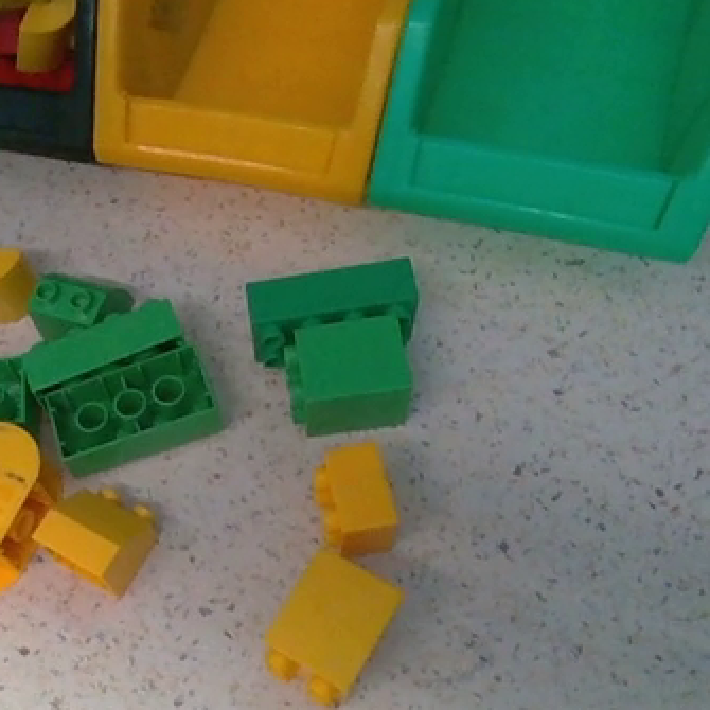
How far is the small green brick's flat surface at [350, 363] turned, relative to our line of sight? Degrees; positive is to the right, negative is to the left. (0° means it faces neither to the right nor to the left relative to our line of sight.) 3
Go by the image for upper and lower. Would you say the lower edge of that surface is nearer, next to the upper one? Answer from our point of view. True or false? true
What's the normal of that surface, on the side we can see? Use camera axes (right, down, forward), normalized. [0.04, -0.49, -0.87]
